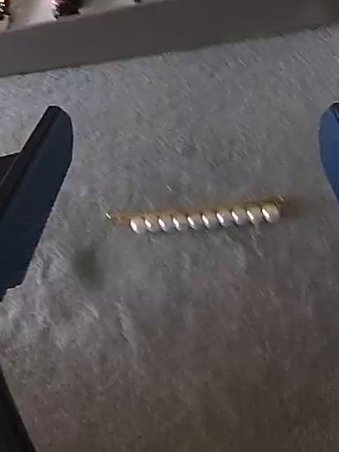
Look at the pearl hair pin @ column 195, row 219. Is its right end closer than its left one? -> yes
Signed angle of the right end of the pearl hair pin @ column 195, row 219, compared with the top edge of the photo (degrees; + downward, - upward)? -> -5
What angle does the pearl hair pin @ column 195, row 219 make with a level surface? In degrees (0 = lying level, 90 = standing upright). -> 1°
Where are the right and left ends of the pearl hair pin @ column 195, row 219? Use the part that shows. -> column 284, row 209 and column 106, row 223
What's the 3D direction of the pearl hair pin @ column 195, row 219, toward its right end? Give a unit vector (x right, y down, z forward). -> [0.94, -0.06, -0.33]
